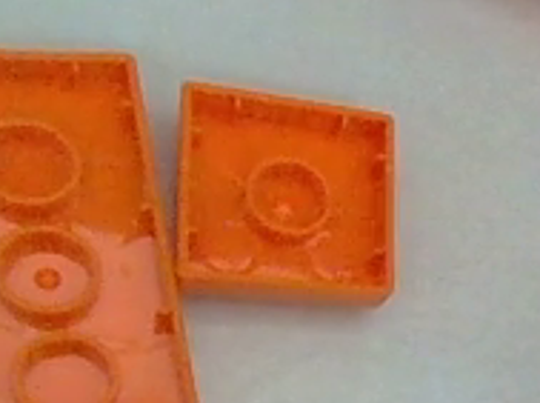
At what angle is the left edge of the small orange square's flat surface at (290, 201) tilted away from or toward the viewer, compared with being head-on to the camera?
7° toward
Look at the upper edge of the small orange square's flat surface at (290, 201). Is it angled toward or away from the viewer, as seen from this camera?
away
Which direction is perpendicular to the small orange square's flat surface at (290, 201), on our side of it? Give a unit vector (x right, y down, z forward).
x=0.11, y=-0.28, z=-0.95
